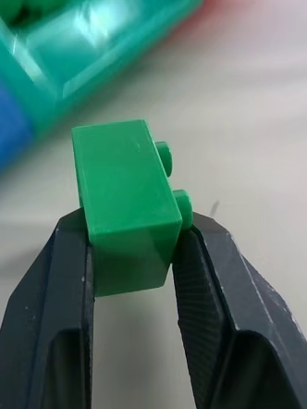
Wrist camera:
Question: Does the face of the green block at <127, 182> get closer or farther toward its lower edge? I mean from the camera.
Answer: Closer

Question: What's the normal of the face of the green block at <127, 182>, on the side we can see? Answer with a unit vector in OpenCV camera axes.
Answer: (0.03, -0.62, -0.78)

